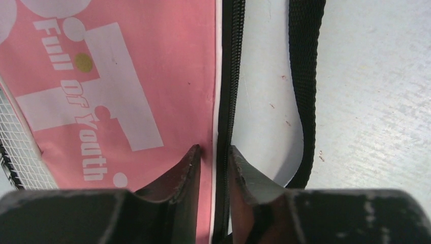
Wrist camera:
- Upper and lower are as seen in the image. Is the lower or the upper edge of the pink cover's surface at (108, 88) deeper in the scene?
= Lower
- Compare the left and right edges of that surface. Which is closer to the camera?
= Right
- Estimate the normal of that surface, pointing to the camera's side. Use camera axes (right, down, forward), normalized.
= x=-0.17, y=0.42, z=-0.89
